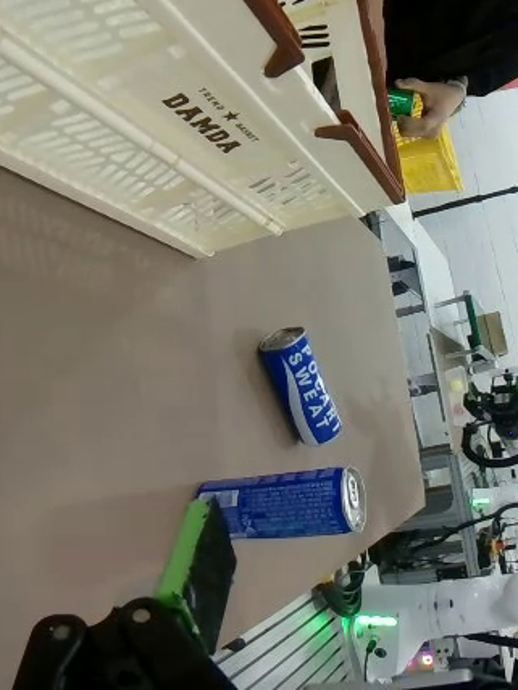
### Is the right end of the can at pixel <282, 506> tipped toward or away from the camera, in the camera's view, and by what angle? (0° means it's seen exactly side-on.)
25 degrees toward

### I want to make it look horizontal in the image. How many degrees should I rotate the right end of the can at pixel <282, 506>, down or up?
turn it 1 degree down

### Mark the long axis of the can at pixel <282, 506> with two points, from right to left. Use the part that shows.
<366, 502> and <198, 506>

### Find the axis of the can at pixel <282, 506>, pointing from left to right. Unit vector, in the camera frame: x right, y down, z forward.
(0.89, -0.12, -0.43)

